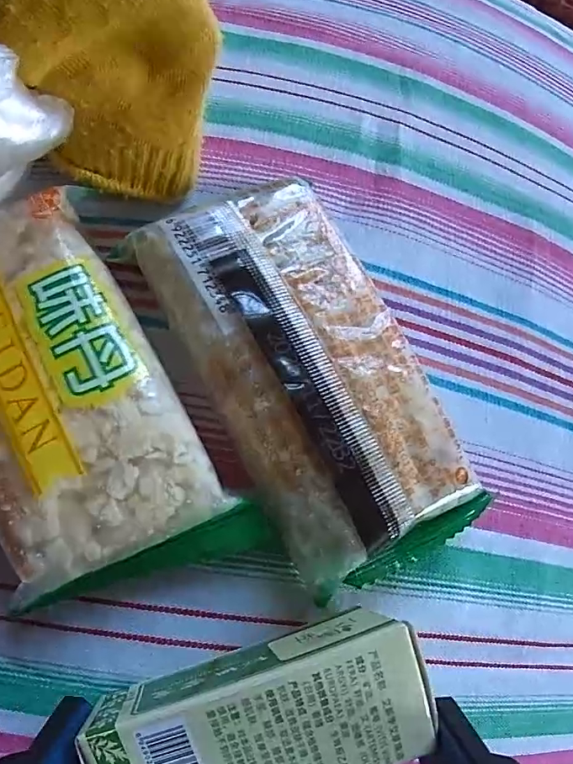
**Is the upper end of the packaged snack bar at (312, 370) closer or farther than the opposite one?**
Farther

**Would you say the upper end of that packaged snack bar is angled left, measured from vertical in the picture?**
Yes

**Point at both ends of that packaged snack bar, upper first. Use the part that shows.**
(199, 191) and (412, 561)

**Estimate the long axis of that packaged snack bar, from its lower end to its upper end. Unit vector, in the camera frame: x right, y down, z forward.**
[-0.48, -0.86, 0.15]

